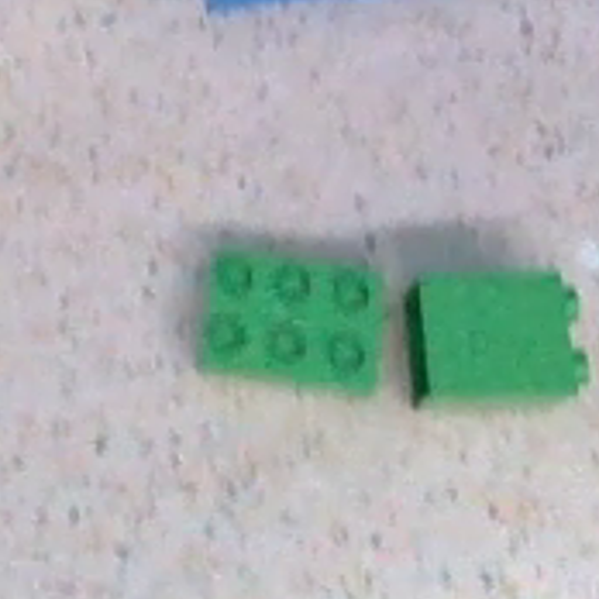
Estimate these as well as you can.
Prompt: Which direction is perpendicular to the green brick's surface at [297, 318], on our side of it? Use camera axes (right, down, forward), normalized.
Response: x=0.06, y=-0.16, z=-0.99

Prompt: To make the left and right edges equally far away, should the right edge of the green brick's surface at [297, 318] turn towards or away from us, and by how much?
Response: turn it 3 deg towards us

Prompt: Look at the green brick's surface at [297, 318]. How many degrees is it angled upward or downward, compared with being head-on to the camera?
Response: 8 deg upward

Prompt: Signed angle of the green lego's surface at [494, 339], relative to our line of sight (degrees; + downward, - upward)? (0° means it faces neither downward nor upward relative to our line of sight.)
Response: -9

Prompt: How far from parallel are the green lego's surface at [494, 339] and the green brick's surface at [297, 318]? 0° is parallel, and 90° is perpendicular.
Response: 0 deg

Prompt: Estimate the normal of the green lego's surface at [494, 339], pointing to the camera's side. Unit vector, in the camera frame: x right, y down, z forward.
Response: x=0.06, y=-0.16, z=-0.98

